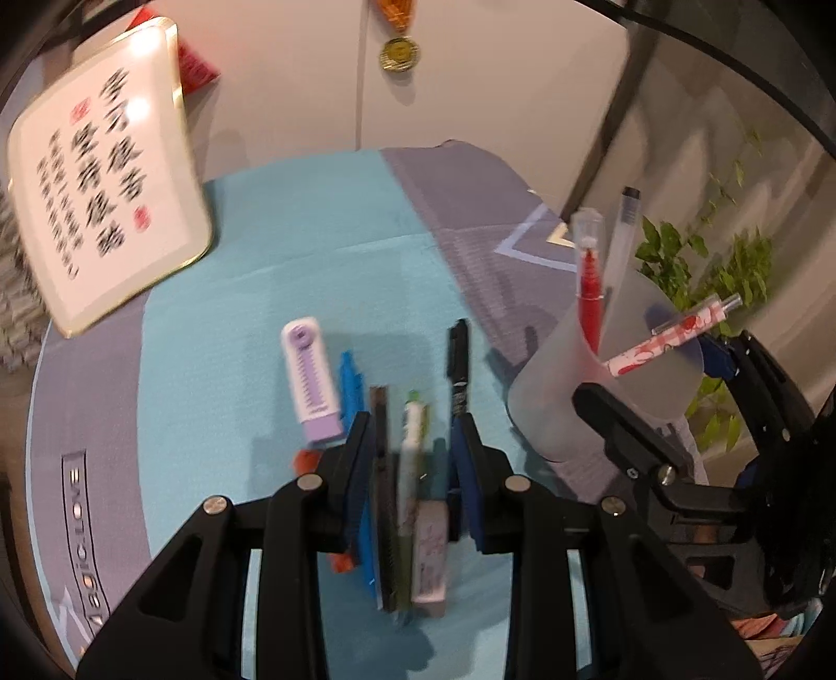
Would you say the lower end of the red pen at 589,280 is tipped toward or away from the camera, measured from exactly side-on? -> Away from the camera.
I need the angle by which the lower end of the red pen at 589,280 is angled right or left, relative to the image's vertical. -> Right by 3°.
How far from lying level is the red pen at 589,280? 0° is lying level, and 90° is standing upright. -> 57°.
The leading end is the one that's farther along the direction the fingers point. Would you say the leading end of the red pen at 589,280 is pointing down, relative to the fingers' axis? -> Yes.
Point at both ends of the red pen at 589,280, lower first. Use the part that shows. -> 590,354 and 583,207
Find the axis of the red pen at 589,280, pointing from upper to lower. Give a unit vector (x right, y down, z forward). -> (0.33, 0.75, 0.58)
